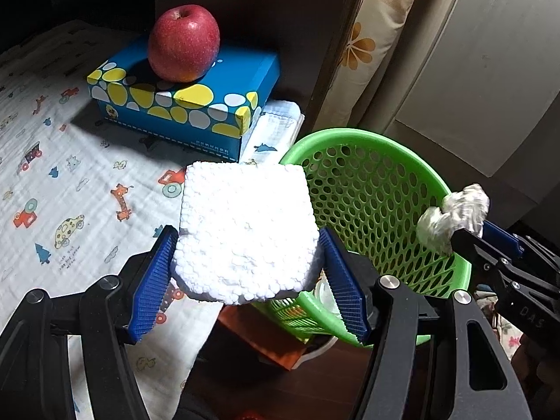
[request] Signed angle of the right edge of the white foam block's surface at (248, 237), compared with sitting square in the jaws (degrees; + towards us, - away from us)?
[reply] -7
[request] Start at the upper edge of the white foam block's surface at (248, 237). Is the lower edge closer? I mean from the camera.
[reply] Yes
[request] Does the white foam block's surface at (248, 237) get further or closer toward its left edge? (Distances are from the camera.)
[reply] Closer
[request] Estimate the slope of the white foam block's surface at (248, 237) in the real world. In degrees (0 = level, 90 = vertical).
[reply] 9°
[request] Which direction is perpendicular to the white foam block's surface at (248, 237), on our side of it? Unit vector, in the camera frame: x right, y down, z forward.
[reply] x=0.25, y=-0.34, z=-0.91
